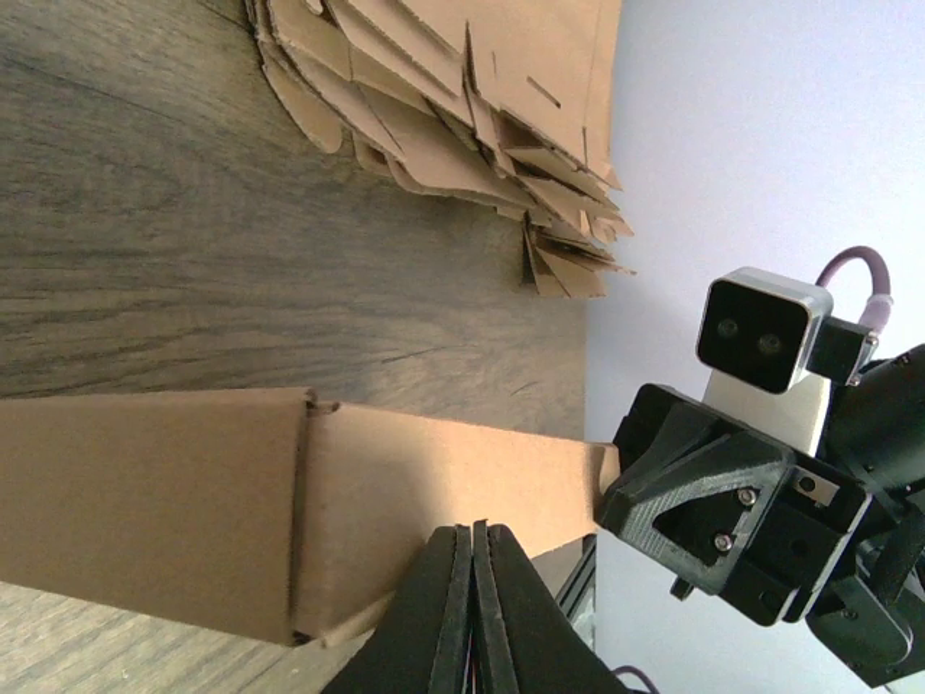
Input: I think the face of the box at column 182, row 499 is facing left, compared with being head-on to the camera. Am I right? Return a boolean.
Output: true
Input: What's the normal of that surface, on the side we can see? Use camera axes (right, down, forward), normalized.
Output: [-0.46, -0.12, -0.88]
